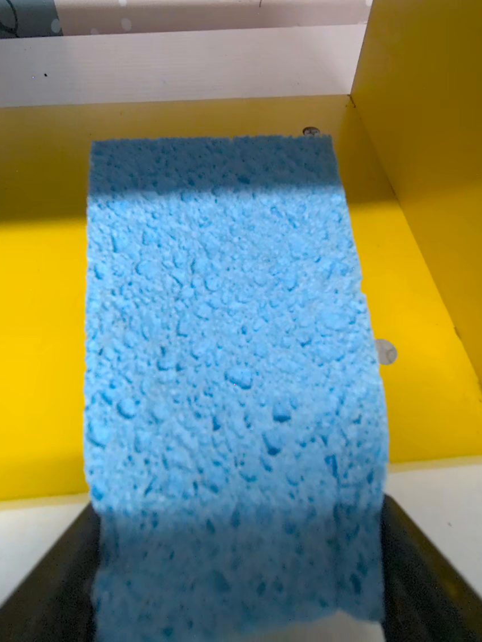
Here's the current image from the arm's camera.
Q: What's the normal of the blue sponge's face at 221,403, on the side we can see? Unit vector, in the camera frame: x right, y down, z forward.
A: [0.06, -0.28, -0.96]
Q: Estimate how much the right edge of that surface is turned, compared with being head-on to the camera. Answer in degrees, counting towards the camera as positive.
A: 0
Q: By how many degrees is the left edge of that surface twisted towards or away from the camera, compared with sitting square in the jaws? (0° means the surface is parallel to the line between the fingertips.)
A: Towards by 2 deg.
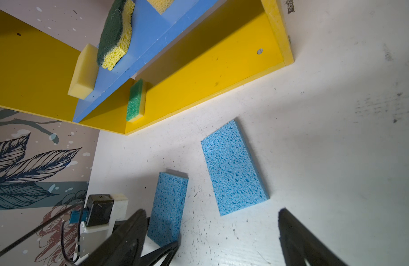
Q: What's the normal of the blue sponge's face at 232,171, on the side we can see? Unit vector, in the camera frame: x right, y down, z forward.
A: [-0.64, -0.24, -0.73]
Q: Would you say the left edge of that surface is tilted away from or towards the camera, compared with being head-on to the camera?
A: Away.
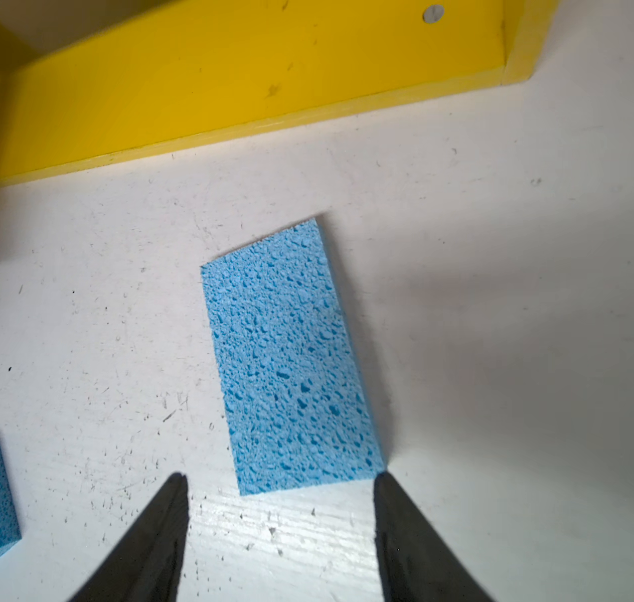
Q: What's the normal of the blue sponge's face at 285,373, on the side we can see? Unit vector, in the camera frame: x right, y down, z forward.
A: [-0.29, -0.14, -0.95]
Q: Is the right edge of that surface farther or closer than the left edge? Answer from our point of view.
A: Closer.
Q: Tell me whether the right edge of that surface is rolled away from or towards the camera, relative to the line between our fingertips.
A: Towards.
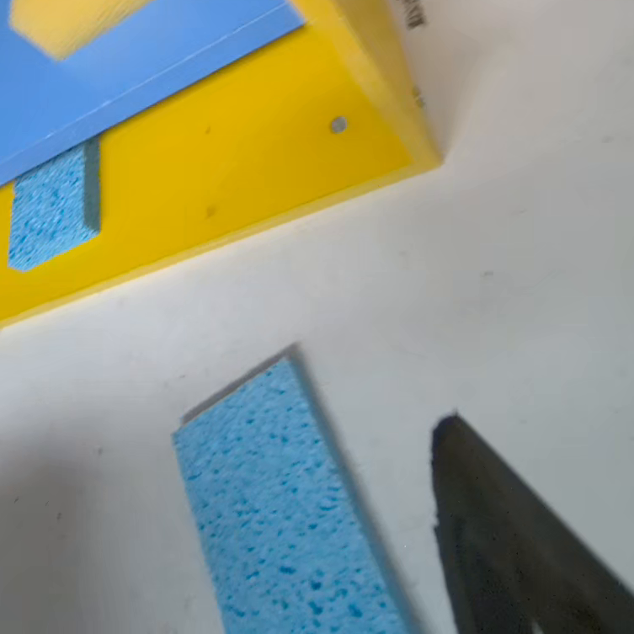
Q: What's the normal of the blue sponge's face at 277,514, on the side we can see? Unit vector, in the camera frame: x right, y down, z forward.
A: [-0.41, -0.16, -0.90]
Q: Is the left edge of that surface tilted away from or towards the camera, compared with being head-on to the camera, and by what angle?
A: Away by 28 deg.
